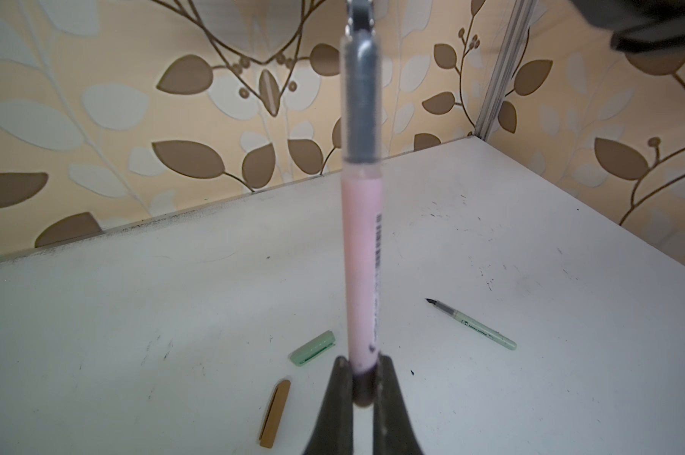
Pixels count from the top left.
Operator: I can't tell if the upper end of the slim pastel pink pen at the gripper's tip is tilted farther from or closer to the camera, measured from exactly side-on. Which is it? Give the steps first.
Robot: Ends: upper x=357, y=0; lower x=365, y=406
Axis, lower to upper (right, down, forward): (-0.05, -0.92, -0.40)
Result: closer to the camera
